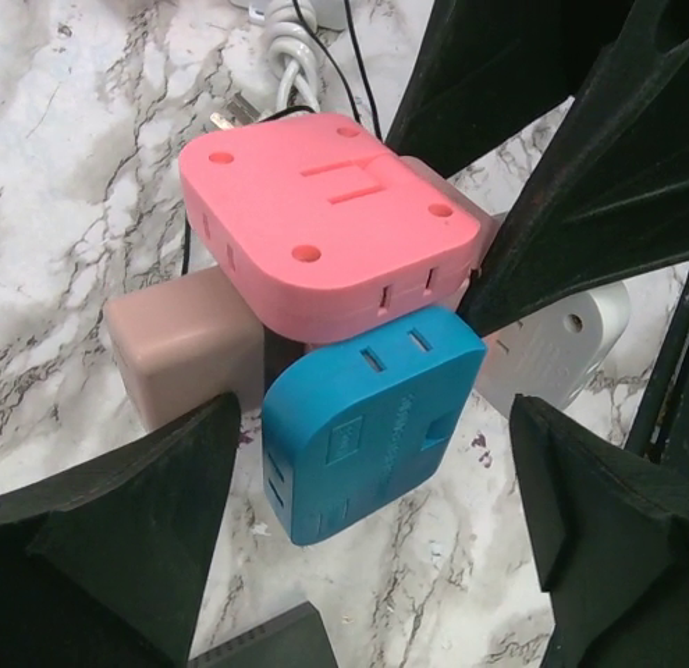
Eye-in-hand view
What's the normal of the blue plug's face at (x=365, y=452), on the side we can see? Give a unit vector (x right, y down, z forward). [0.49, 0.64, -0.59]
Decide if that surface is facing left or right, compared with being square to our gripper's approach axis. right
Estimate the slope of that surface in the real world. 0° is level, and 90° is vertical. 59 degrees
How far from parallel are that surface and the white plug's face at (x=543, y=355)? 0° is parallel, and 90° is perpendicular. 78 degrees
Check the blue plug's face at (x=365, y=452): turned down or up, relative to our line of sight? down
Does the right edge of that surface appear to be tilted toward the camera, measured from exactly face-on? nope
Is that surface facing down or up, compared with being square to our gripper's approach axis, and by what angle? 1 degree down
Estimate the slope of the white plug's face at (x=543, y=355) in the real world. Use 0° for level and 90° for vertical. 79 degrees
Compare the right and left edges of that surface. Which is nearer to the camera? the right edge
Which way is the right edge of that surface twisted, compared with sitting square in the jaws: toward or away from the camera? toward the camera
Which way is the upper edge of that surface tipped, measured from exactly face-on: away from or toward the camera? toward the camera
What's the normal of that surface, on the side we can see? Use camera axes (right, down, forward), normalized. [-0.74, 0.43, -0.51]
